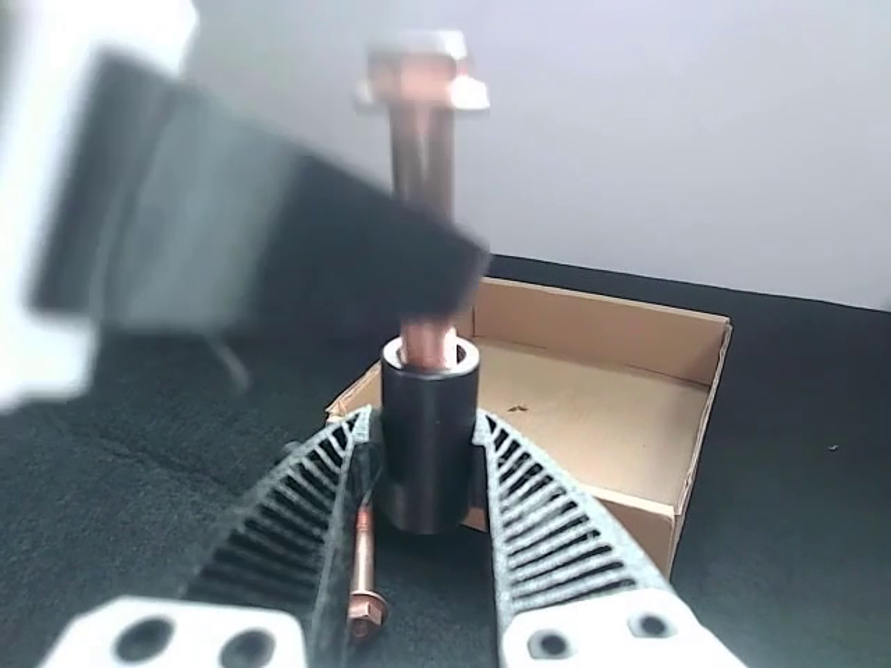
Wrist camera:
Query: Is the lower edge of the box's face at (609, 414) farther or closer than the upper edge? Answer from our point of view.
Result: Closer.
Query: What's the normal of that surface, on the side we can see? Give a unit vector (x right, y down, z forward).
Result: x=-0.13, y=-0.83, z=-0.55
